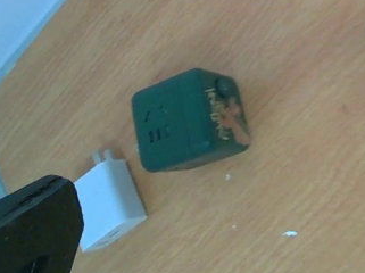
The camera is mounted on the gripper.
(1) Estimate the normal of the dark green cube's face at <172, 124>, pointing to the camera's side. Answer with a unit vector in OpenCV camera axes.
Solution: x=-0.58, y=-0.03, z=-0.81
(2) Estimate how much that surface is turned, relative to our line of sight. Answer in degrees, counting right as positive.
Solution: -37
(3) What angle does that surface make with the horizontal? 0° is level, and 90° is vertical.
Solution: 0 degrees
